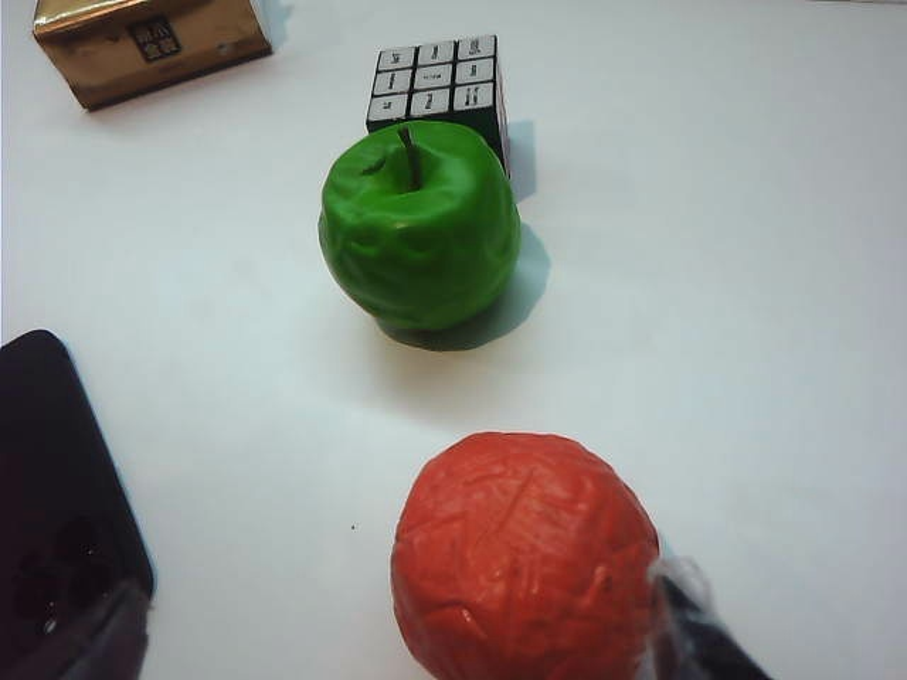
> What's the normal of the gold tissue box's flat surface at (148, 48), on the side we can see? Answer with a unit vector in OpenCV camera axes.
[0.24, 0.74, -0.63]
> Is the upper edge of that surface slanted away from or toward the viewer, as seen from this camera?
toward
